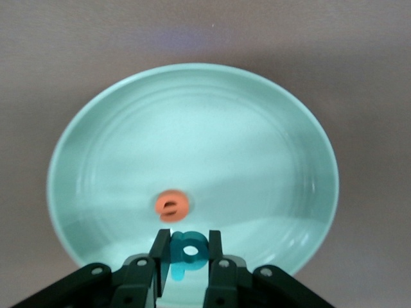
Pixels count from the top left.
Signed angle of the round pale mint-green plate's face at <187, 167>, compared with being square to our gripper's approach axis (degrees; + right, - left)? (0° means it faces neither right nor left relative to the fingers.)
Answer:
3
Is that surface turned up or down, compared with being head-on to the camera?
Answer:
down
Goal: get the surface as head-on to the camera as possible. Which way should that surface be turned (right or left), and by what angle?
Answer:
0°
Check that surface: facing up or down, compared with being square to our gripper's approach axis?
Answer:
down
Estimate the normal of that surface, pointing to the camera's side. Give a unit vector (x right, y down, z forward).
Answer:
(0.06, 0.40, -0.92)
